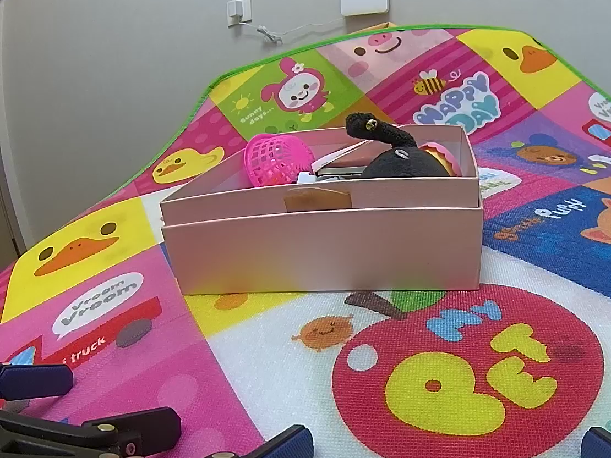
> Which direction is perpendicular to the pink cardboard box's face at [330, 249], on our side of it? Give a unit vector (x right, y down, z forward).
x=-0.29, y=0.38, z=-0.88
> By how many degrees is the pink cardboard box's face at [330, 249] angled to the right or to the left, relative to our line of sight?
15 degrees to the left
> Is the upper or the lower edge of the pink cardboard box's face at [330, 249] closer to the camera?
the upper edge
